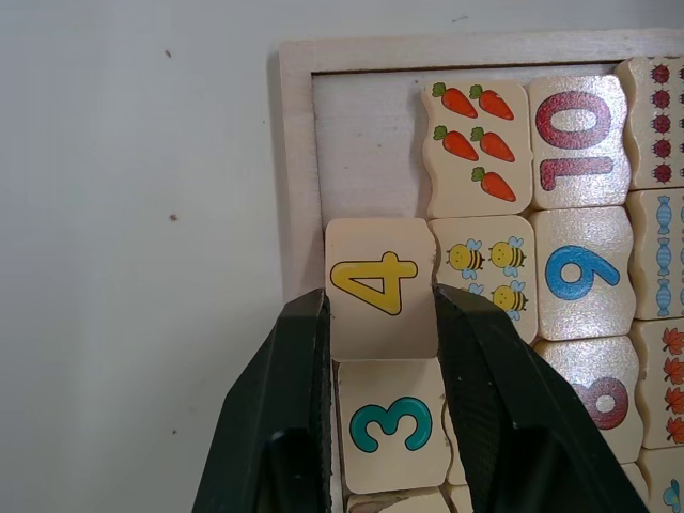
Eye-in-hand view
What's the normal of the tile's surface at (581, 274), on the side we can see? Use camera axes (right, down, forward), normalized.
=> [0.08, 0.02, -1.00]
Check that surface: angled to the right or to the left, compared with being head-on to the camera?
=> To the right
